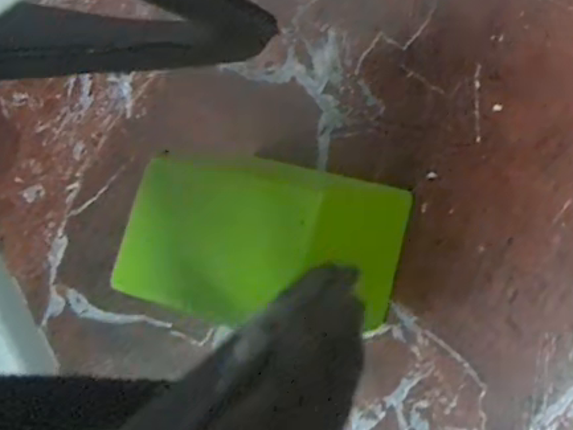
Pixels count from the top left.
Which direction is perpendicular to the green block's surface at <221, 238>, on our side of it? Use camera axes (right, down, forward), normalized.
x=-0.74, y=-0.03, z=-0.67
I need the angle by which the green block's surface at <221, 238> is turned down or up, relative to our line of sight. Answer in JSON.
{"direction": "up", "degrees": 3}
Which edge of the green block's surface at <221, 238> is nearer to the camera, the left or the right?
Right.
